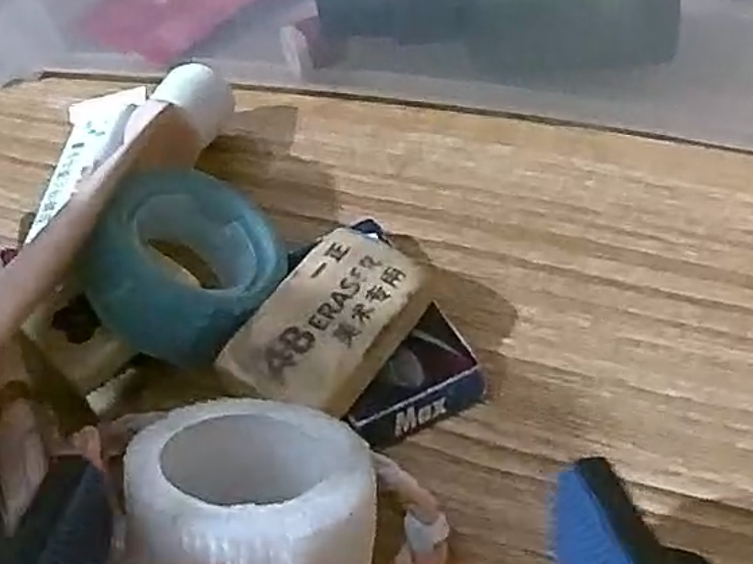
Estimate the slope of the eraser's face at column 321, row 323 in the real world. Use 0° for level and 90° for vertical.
3°.
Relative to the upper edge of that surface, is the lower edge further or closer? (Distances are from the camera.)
Closer.
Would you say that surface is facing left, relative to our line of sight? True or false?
True.
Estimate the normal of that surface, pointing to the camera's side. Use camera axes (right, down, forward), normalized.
(-0.09, -0.63, -0.77)
